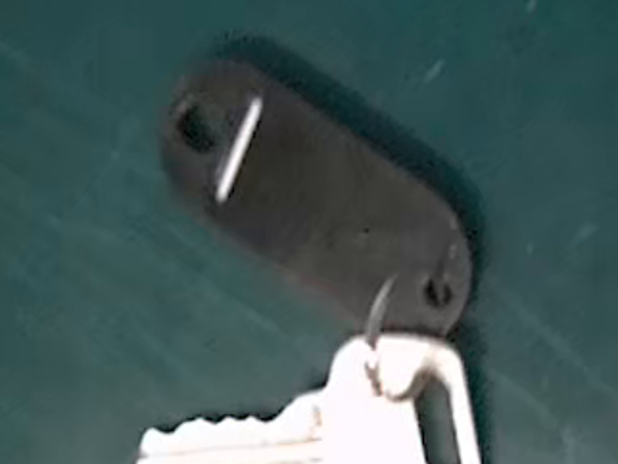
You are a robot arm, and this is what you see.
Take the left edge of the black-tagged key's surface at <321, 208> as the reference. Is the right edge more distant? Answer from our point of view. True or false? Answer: false
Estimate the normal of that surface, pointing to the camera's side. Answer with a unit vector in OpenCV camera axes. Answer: x=-0.45, y=0.09, z=-0.89
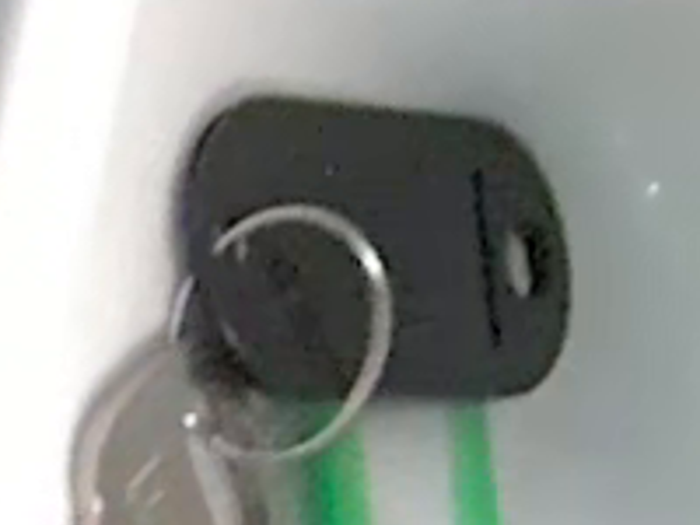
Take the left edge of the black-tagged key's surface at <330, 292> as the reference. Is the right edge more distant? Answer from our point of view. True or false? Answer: true
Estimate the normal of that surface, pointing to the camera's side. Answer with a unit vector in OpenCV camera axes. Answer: x=0.66, y=-0.04, z=-0.75
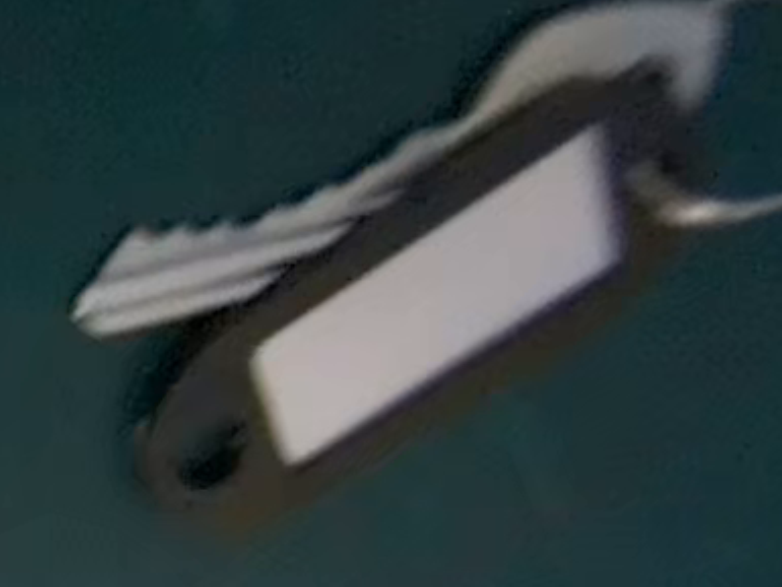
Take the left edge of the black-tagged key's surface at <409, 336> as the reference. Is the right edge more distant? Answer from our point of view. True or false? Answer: true
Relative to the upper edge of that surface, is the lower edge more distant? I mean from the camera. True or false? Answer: true
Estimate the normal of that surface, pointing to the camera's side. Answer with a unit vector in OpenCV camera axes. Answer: x=0.62, y=0.24, z=-0.75
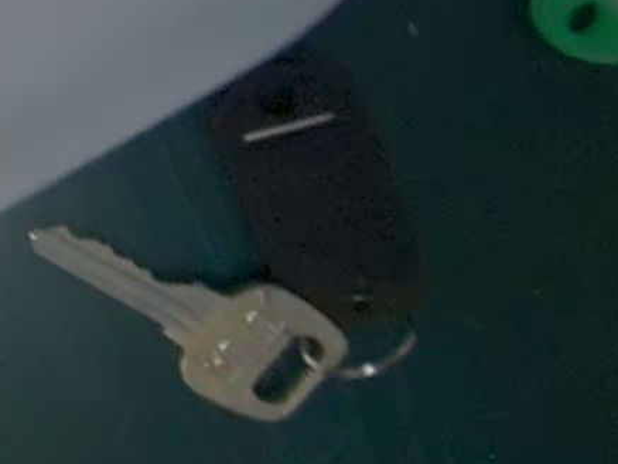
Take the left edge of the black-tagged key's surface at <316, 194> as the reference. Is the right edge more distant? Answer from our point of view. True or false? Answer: true
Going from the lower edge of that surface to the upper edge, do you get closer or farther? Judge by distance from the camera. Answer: closer
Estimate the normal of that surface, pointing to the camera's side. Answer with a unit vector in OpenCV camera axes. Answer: x=0.50, y=0.40, z=-0.76
